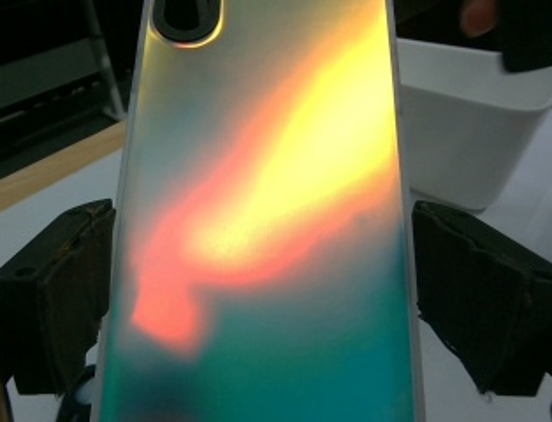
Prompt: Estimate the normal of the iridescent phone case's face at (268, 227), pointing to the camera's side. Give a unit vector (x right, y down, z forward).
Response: [0.09, -0.22, -0.97]

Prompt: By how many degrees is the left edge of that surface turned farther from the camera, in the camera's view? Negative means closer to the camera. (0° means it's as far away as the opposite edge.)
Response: -4

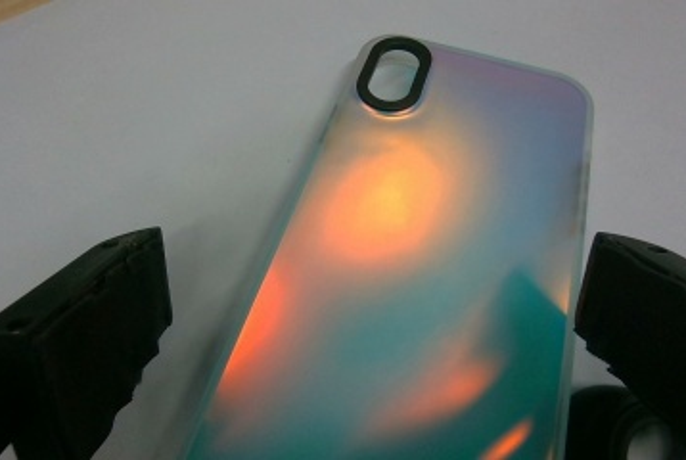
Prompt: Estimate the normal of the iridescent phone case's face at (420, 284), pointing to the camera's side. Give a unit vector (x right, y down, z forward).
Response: [0.02, -0.43, -0.90]

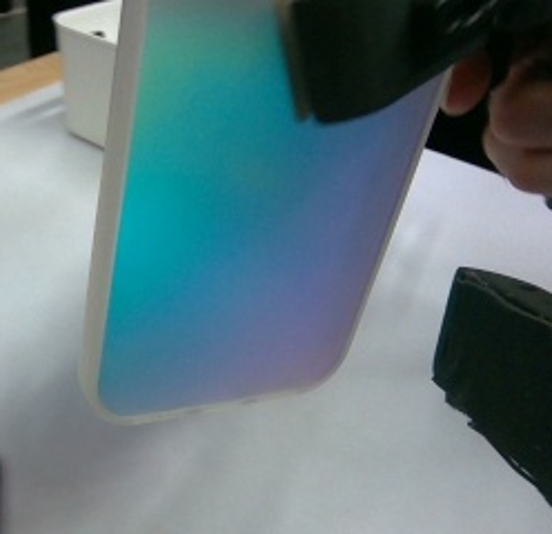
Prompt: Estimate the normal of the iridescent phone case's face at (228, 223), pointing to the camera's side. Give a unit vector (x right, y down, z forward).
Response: [0.48, 0.52, -0.71]

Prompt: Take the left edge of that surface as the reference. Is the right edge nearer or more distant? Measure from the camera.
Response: More distant

